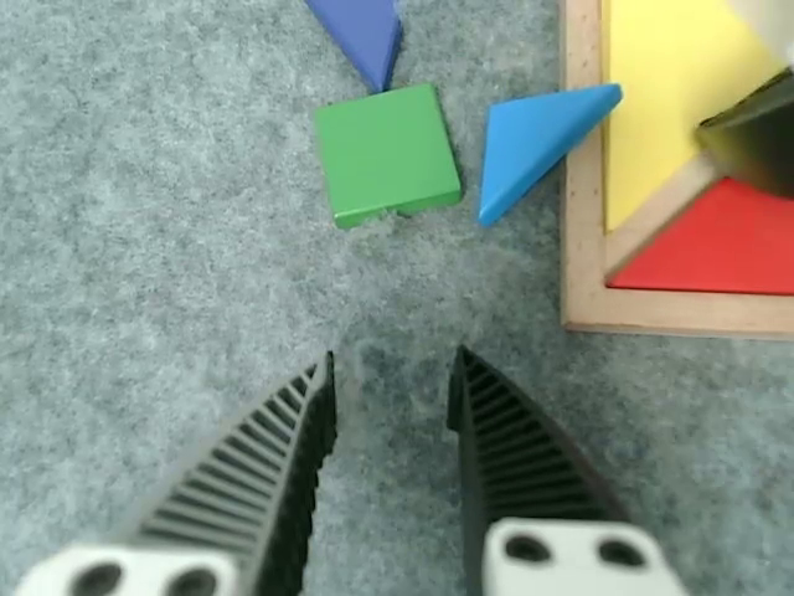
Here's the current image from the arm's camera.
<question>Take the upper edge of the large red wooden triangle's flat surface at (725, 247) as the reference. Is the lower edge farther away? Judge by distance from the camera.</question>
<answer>No</answer>
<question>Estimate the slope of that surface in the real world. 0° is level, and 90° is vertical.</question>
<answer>0°</answer>
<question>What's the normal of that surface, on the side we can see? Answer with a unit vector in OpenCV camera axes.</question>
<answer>(-0.08, -0.22, -0.97)</answer>
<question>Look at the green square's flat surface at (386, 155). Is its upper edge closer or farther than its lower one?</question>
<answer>Farther</answer>
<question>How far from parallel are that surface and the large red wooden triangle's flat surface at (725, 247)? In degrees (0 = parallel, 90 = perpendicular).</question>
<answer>1°</answer>
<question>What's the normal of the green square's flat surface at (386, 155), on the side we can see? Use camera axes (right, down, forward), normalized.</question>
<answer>(-0.10, -0.23, -0.97)</answer>
